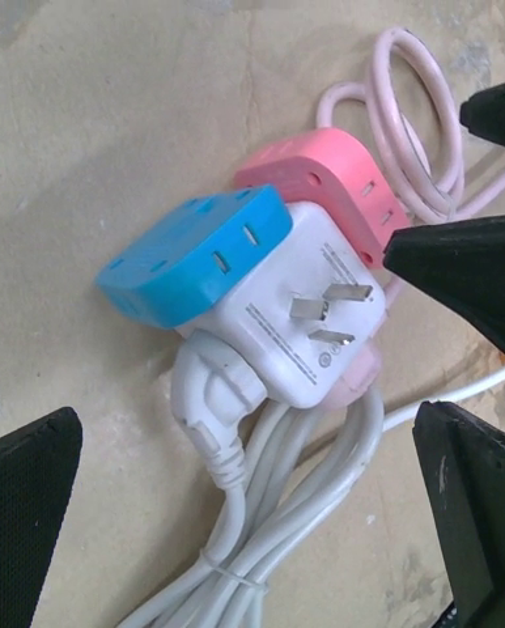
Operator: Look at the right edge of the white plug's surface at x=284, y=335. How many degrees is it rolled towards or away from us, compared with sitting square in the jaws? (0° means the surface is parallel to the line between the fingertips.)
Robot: Away by 33°
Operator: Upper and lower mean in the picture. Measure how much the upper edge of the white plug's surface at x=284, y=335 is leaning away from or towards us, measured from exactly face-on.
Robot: Towards by 7°
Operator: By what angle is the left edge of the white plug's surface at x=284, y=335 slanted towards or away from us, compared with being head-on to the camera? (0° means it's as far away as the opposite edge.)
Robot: Towards by 33°
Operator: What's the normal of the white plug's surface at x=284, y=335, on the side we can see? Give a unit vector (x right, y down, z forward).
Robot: x=0.50, y=0.07, z=-0.86
